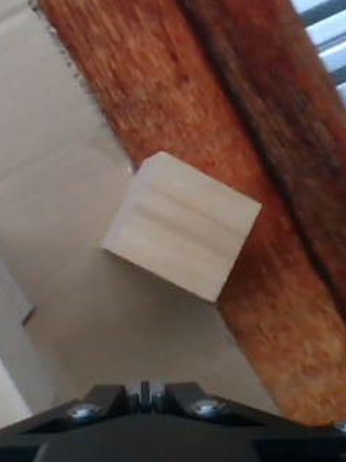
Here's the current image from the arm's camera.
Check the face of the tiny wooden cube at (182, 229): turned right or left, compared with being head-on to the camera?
Right
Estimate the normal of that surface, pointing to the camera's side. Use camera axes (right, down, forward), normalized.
[0.18, 0.03, -0.98]
